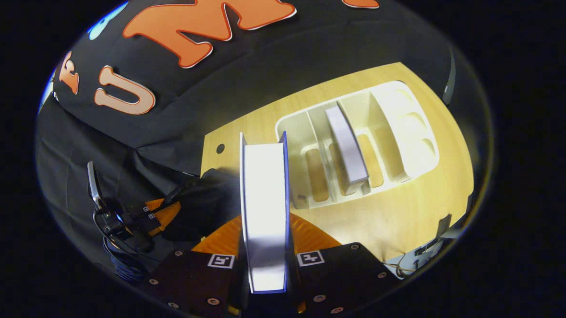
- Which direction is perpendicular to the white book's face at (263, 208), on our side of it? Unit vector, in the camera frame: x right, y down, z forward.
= [0.10, -0.17, -0.98]
